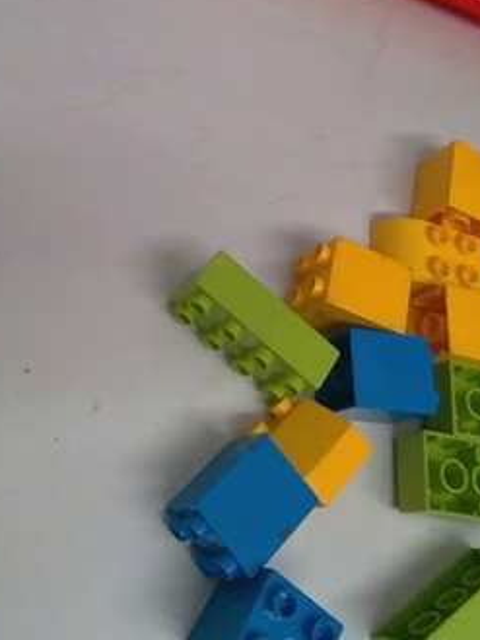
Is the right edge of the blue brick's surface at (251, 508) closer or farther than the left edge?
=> Farther.
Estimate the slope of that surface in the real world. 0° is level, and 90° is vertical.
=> 1 degree.
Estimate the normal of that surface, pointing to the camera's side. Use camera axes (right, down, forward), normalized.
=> x=0.40, y=-0.25, z=-0.88
